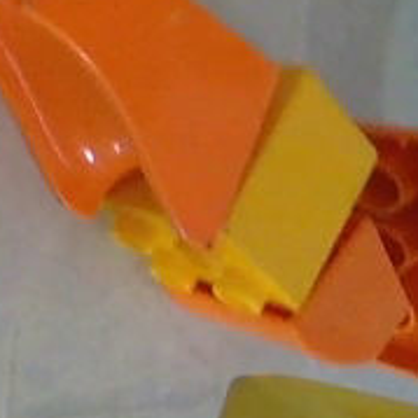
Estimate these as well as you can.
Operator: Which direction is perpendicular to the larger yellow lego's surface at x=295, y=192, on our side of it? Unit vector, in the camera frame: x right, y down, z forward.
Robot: x=0.78, y=0.18, z=-0.61
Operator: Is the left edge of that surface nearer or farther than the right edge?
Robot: nearer
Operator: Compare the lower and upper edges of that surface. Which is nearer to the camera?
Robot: upper
